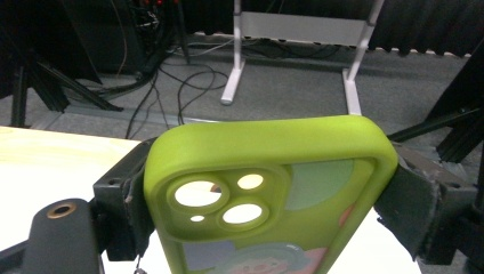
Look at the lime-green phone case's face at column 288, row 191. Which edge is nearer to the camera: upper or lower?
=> the upper edge
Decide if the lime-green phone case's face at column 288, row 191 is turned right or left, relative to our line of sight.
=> right
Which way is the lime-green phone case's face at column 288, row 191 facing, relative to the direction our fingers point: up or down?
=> down
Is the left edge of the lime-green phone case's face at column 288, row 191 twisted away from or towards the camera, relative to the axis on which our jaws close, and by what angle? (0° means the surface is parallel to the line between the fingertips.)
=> 8° towards the camera
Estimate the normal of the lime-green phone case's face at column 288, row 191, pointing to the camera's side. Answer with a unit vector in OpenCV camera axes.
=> [0.14, 0.61, -0.78]
